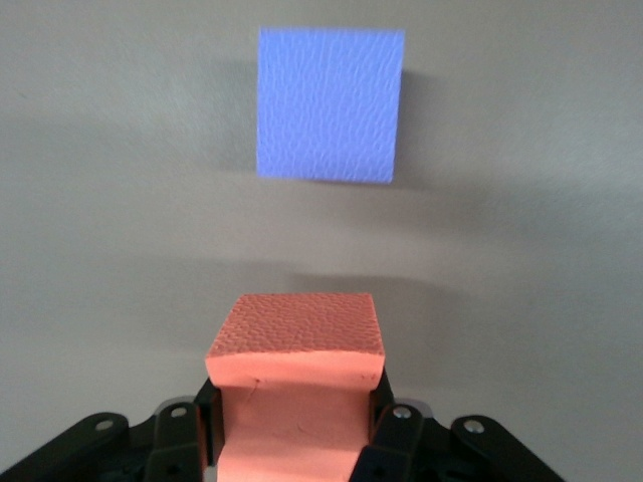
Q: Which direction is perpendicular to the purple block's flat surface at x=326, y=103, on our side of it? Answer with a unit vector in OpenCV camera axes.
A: x=-0.07, y=0.27, z=-0.96
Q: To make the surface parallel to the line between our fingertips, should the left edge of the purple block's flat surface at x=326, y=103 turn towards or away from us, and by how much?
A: turn it towards us by 4°
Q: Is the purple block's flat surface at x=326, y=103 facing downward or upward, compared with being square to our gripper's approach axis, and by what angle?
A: down by 11°
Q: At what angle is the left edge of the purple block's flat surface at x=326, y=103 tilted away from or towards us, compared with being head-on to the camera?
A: away by 3°
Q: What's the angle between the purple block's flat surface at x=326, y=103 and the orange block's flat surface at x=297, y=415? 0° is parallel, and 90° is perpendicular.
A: 5°
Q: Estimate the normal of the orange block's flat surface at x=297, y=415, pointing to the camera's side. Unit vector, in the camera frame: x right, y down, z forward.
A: x=0.00, y=0.21, z=-0.98
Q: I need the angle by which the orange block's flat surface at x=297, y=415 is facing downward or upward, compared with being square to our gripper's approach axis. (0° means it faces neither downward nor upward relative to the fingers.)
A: down by 8°
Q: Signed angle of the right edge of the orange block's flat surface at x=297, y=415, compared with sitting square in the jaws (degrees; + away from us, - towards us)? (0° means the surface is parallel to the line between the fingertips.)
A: 1
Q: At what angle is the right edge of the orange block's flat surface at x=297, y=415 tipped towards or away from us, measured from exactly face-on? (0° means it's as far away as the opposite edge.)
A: towards by 3°
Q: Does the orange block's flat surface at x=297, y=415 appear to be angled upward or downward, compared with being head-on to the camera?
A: down
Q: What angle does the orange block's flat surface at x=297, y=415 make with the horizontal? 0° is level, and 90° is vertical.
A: 5°
